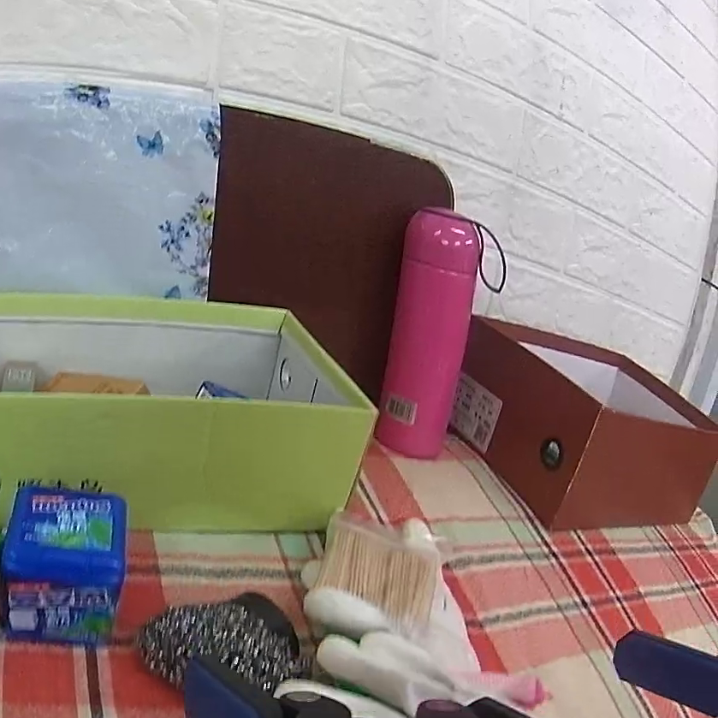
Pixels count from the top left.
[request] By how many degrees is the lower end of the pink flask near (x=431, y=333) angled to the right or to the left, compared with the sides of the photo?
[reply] Left by 10 degrees.
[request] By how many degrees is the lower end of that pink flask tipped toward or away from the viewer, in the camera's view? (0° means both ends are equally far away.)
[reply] Away by 11 degrees.
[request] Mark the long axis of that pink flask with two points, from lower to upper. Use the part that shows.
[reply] (x=403, y=456) and (x=448, y=209)
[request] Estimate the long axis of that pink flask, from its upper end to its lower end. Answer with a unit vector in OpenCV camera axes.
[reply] (-0.20, 0.95, 0.24)
